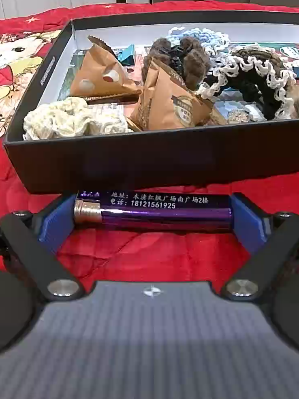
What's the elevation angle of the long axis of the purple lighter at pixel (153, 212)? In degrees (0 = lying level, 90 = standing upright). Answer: 1 degree
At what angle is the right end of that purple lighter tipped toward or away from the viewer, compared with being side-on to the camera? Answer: Toward by 3 degrees
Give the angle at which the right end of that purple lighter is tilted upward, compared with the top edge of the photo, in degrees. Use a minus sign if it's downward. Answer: -3
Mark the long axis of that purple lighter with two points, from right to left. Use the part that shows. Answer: (232, 213) and (74, 206)
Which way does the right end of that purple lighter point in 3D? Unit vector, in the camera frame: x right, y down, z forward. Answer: [1.00, 0.05, -0.07]
